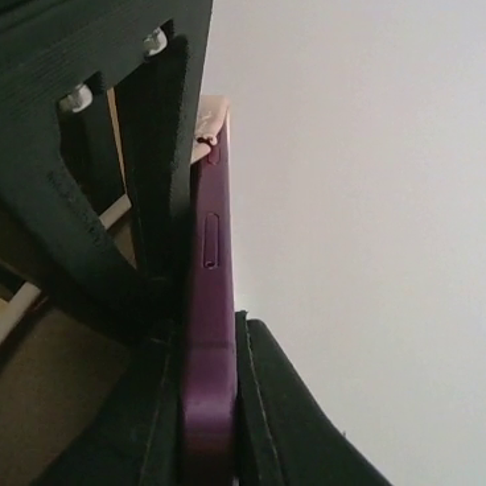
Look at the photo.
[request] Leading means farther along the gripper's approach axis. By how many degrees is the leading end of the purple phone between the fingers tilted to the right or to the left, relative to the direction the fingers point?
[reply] To the right by 1 deg
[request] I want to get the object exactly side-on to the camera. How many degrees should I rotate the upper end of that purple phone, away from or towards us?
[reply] Turn it towards us by 57 deg
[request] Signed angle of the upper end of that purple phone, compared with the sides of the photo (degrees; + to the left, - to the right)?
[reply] -1
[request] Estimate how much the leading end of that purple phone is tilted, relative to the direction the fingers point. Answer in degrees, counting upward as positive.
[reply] 1
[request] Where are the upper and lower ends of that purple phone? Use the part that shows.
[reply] 212,126 and 209,485
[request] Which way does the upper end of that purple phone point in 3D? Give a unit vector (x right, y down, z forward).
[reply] [-0.05, -0.57, 0.82]
